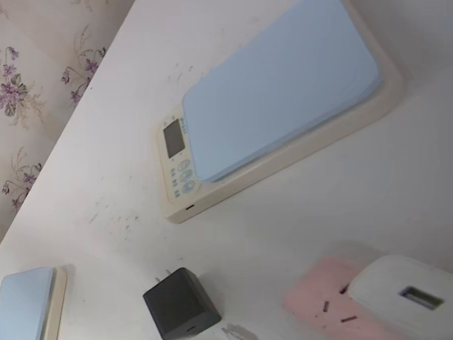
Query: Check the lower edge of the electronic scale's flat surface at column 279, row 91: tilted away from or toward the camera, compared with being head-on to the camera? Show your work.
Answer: Normal (right, down, forward): x=-0.45, y=-0.51, z=-0.74
Result: Toward.
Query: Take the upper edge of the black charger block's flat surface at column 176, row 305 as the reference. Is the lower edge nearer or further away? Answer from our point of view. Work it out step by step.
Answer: Normal (right, down, forward): x=-0.44, y=-0.52, z=-0.73
Result: Nearer.
